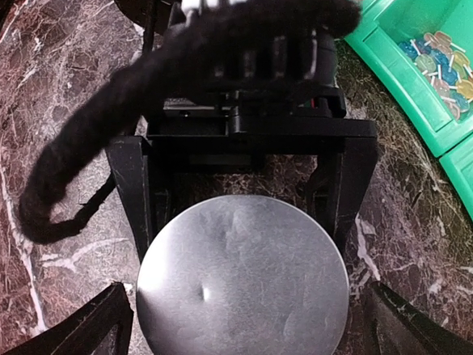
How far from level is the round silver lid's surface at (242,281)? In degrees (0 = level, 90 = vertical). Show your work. Normal (right, down, forward): (-0.02, -0.37, -0.93)
Up: (0.01, -0.32, -0.95)
Result: 3 degrees.
